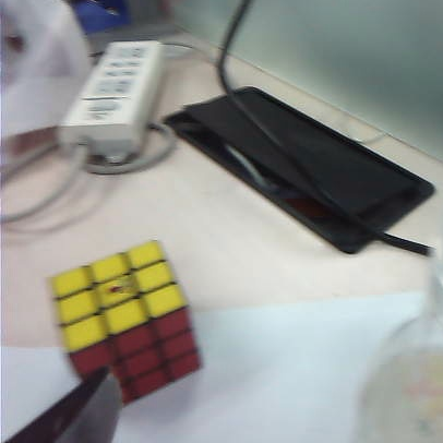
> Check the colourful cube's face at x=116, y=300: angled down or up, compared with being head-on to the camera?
up
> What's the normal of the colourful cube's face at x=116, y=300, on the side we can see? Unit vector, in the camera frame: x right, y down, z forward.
(-0.14, -0.74, -0.66)
